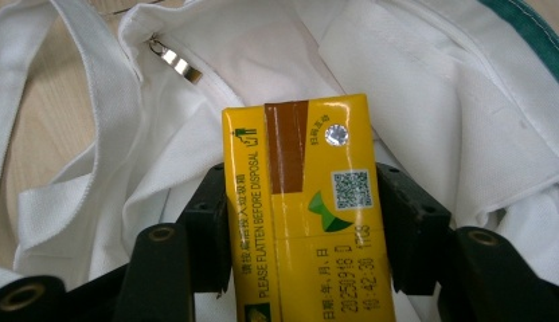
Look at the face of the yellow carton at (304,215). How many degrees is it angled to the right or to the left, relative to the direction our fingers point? Left by 1°.
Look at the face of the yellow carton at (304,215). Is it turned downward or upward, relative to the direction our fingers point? Up.
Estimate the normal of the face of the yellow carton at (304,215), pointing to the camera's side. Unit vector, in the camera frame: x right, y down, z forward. [0.01, -0.14, -0.99]
